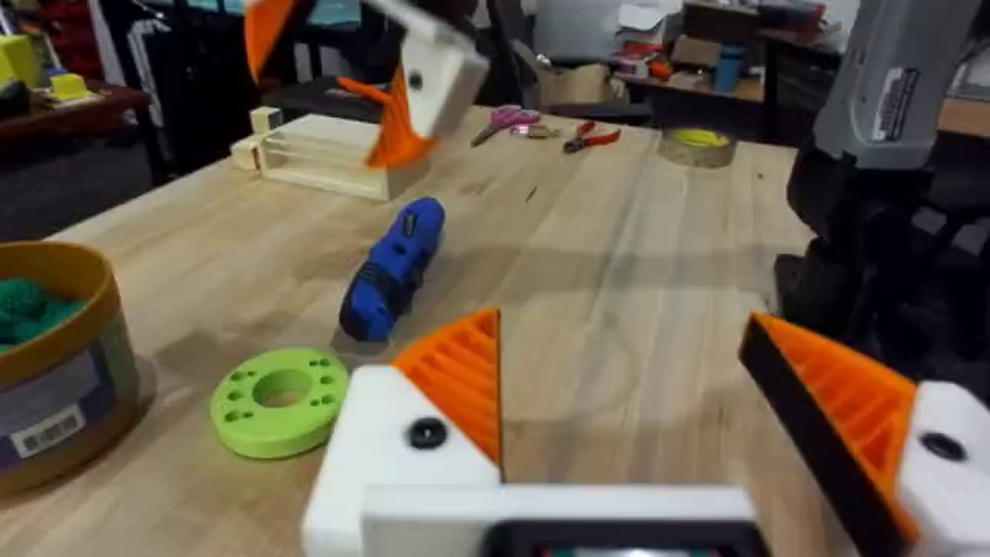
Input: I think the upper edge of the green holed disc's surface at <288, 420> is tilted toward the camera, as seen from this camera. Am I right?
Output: no
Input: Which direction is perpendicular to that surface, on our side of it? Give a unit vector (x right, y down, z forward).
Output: [0.03, -0.84, -0.53]
